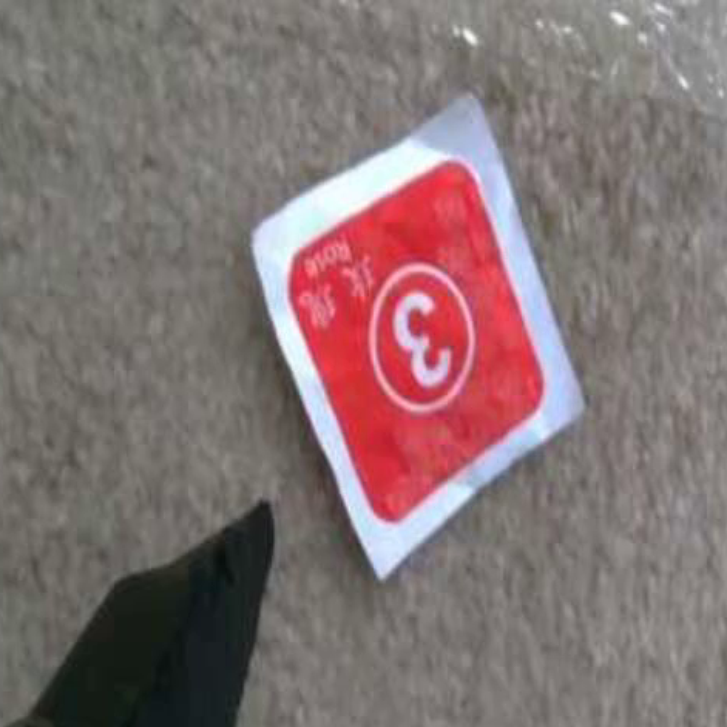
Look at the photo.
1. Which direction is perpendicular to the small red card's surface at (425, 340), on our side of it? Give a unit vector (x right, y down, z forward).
[0.27, -0.07, -0.96]
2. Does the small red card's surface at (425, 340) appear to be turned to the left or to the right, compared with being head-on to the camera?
Right
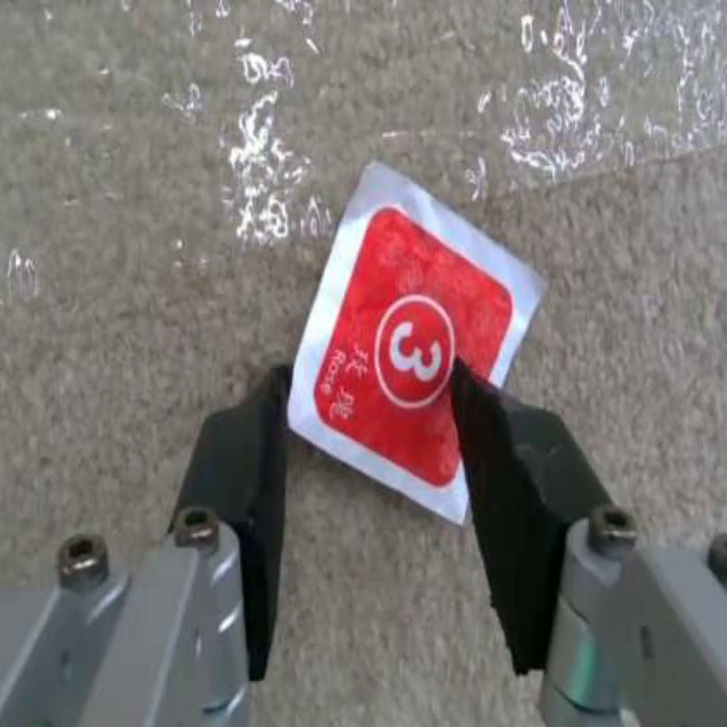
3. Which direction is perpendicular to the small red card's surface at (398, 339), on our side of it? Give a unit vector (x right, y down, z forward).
[0.29, 0.05, -0.96]
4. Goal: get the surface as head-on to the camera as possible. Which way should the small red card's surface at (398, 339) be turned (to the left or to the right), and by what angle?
Turn it 20° left
